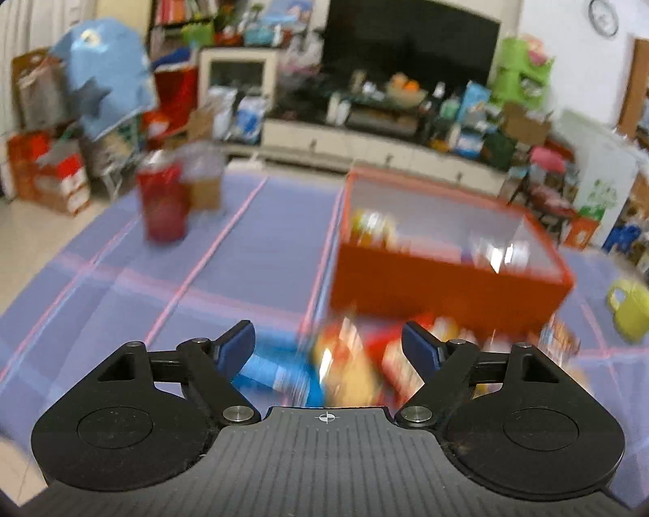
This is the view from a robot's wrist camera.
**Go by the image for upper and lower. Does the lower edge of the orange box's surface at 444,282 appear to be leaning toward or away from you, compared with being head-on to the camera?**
away from me

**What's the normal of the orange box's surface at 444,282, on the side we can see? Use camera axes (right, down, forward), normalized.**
(-0.12, 0.61, -0.78)

